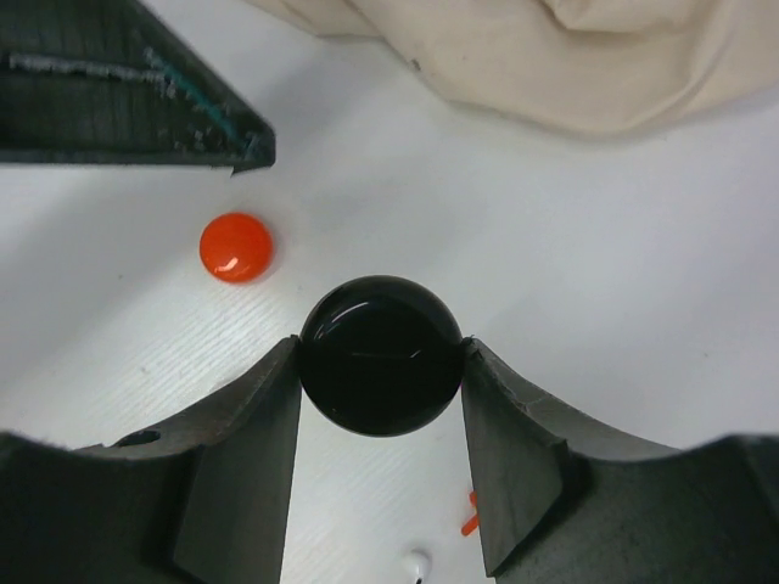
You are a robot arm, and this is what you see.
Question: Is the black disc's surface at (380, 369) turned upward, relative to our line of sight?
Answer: No.

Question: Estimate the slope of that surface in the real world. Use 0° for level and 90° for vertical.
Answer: 21°.

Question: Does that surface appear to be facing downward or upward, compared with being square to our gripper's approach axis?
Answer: Upward.

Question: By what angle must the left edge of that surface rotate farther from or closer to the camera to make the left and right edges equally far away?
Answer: Turn it 2° closer to the camera.

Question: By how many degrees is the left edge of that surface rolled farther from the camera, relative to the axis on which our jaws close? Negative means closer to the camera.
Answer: 1

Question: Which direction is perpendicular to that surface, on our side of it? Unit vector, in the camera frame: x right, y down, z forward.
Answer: x=-0.02, y=0.23, z=-0.97

